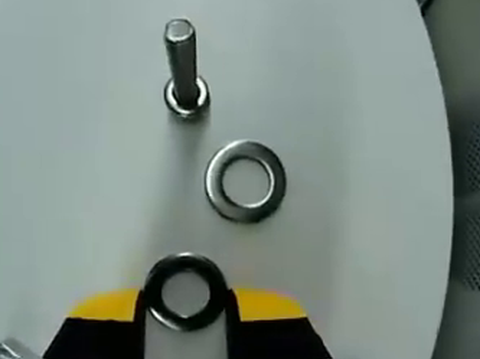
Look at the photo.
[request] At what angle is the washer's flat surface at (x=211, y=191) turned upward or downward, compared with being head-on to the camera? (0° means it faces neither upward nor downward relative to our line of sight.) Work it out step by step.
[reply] Normal (right, down, forward): (0.09, -0.18, -0.98)
Result: 8° up
